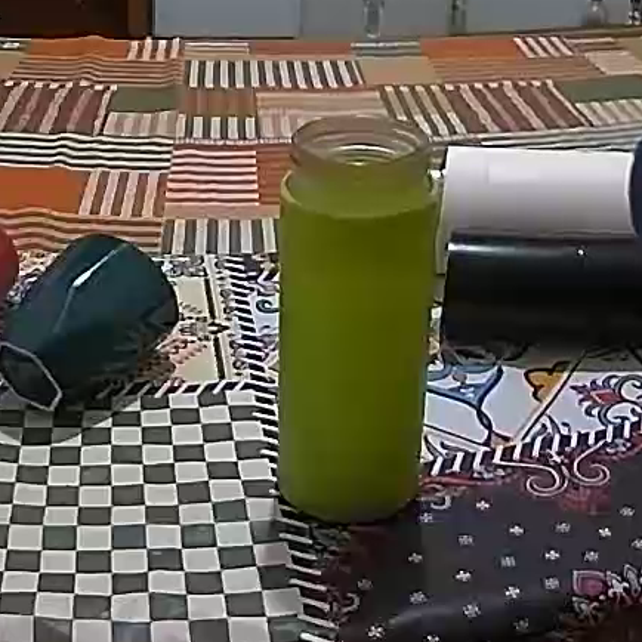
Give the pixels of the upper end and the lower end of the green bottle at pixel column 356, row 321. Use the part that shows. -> column 355, row 118 and column 353, row 521
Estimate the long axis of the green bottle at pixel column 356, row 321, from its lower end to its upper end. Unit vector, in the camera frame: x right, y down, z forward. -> (-0.02, -0.87, -0.50)
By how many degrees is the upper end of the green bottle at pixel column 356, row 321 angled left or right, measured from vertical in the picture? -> 0°.
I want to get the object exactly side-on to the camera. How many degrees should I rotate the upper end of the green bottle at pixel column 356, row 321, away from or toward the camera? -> Turn it 32° away from the camera.
